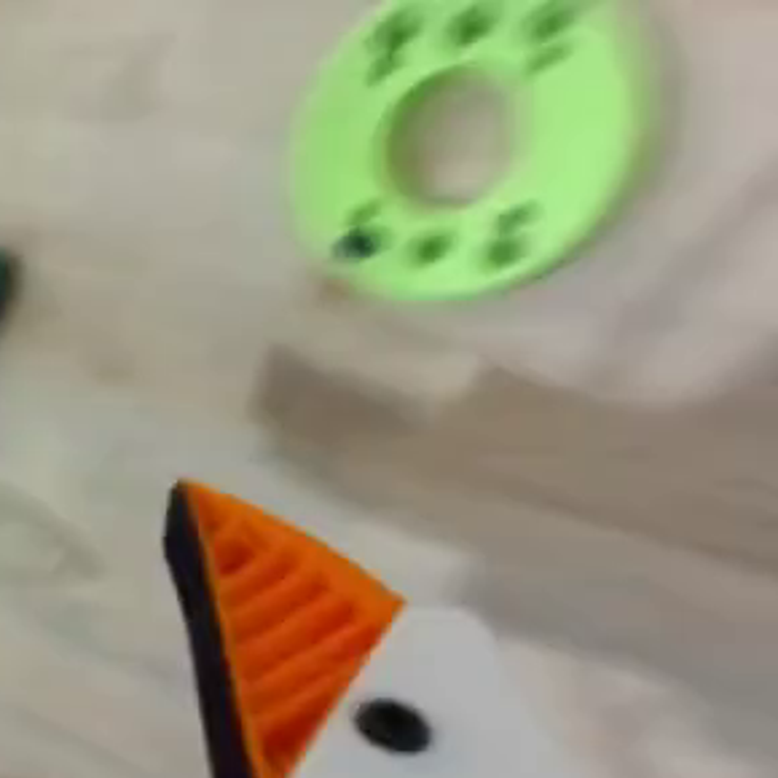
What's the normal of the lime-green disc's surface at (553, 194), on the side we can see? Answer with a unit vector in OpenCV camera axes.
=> [-0.28, 0.14, -0.95]
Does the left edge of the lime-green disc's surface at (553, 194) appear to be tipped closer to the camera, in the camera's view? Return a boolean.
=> false
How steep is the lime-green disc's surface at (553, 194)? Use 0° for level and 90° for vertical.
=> 2 degrees
